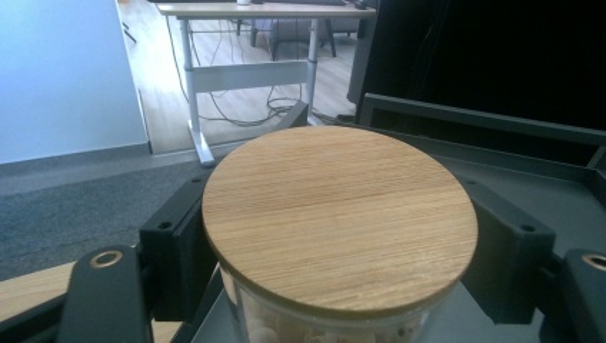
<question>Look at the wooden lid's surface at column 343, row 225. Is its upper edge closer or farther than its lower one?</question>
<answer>Farther.</answer>
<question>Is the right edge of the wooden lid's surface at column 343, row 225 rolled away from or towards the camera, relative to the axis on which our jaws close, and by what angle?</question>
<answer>2 degrees away from the camera.</answer>
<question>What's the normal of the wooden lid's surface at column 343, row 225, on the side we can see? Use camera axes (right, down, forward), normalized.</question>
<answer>(0.03, -0.79, -0.62)</answer>
